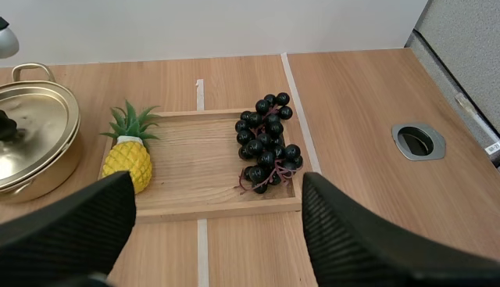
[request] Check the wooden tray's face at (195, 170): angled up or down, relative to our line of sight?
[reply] Up.
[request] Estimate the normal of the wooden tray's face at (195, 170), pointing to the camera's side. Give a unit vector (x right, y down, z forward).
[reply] (0.03, -0.54, -0.84)
